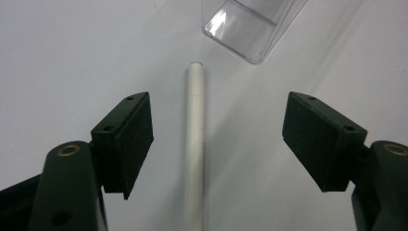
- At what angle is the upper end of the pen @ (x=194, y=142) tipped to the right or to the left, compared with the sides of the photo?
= To the right by 1 degree.
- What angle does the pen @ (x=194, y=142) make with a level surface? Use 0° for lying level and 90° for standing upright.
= 4 degrees.
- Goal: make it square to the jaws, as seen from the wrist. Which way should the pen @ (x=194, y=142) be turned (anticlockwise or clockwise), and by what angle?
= Turn it anticlockwise by 1 degree.
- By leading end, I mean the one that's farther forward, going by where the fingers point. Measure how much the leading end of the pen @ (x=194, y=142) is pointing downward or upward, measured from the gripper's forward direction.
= Upward by 62 degrees.
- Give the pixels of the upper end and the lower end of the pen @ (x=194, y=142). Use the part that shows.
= (x=196, y=62) and (x=192, y=230)
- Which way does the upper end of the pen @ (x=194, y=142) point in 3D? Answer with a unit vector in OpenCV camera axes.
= [0.02, -0.98, 0.18]
